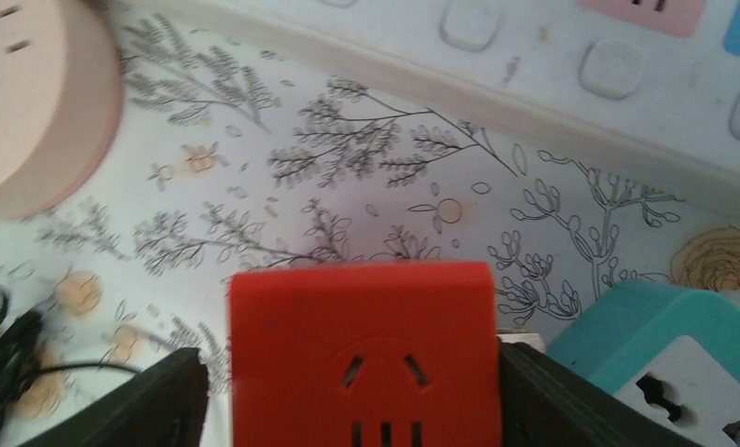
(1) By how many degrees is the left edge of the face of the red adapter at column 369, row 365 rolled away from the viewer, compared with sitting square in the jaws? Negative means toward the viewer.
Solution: -1
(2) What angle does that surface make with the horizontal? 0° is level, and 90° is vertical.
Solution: 4 degrees
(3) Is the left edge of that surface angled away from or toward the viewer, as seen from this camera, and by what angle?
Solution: Toward by 2 degrees
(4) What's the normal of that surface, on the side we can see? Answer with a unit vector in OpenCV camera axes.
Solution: [0.04, -0.08, -1.00]
